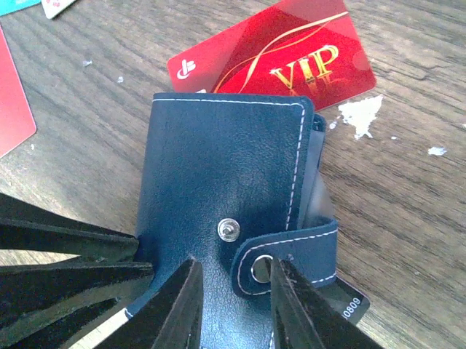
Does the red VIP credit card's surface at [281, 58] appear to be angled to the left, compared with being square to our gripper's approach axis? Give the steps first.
Normal (right, down, forward): [-0.30, -0.04, -0.95]
Fingers: [0.01, -0.42, 0.91]
Result: yes
